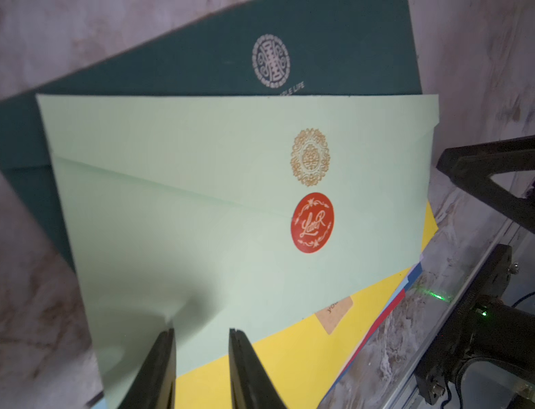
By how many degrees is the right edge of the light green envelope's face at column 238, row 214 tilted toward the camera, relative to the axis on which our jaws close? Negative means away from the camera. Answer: -25
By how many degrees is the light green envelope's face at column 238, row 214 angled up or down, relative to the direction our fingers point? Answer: up by 18°
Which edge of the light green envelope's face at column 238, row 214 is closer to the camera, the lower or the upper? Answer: upper
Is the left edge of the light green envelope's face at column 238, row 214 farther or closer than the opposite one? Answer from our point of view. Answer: closer
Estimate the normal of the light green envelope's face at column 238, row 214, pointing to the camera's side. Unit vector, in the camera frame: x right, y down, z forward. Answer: x=0.64, y=0.11, z=-0.76
